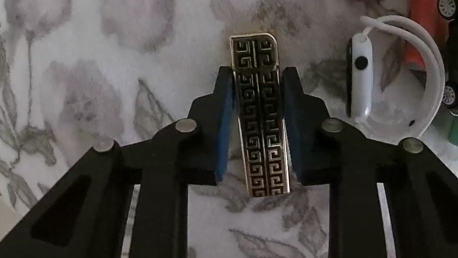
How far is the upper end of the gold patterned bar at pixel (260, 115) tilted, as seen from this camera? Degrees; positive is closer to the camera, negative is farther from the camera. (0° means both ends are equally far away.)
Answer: 21
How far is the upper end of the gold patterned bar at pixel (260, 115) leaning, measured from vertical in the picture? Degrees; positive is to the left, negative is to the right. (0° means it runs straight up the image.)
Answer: 6
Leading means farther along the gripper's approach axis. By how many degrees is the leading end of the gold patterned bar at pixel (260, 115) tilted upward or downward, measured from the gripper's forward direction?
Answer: 70° up
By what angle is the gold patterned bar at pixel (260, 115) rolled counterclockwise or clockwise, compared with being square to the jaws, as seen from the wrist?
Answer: 6° CCW
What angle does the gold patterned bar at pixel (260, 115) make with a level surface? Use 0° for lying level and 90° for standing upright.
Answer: 5°
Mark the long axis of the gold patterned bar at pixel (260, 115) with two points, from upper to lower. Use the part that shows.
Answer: (253, 33) and (268, 196)
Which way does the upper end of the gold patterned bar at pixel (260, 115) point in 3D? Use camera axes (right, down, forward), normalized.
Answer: [-0.11, -0.93, -0.36]
